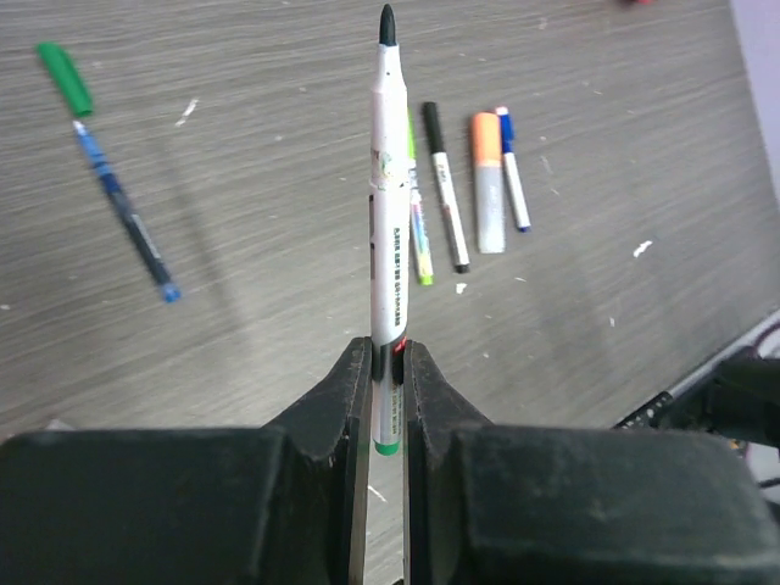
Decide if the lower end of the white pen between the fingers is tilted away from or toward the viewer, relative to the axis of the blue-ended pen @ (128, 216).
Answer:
Away
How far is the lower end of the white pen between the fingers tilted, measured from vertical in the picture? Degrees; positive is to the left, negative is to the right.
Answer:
1
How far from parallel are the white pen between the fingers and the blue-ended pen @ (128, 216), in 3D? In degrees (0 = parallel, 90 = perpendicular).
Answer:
33 deg
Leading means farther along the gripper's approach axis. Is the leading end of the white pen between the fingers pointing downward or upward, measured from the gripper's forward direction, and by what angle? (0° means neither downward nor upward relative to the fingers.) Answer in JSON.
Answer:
{"direction": "up", "degrees": 72}
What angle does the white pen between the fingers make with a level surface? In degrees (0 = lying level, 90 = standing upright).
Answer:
31 deg
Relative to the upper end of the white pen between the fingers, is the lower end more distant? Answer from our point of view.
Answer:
Yep
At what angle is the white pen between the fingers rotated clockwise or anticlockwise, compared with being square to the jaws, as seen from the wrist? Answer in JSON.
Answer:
{"direction": "none", "degrees": 0}
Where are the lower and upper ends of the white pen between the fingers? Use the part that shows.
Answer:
(387, 455) and (392, 5)
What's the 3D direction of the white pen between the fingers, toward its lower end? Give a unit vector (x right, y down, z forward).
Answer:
[-0.01, 0.85, 0.53]
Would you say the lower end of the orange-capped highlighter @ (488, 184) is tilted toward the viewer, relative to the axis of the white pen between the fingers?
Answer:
Yep
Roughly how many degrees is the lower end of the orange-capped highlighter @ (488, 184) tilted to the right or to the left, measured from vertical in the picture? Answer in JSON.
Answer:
{"direction": "right", "degrees": 4}
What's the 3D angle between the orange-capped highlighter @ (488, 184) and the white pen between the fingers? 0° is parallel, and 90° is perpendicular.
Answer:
30 deg
